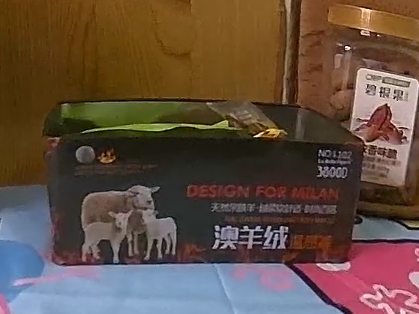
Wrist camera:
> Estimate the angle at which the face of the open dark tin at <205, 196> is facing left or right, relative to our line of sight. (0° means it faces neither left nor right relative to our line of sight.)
11 deg right
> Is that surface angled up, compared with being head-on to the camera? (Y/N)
N
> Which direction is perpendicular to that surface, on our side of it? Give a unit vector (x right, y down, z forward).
(0.19, 0.27, -0.94)
